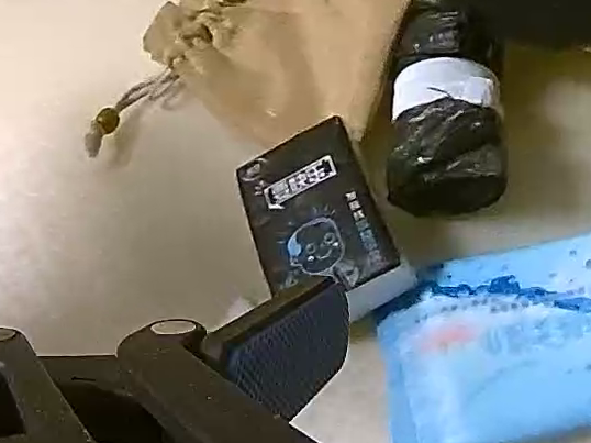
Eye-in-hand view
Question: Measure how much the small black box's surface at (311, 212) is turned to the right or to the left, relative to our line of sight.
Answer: To the left by 28 degrees

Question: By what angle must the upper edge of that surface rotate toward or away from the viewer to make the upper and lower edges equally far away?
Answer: Turn it toward the viewer by 30 degrees

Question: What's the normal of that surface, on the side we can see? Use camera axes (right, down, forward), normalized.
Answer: x=-0.43, y=-0.44, z=-0.79

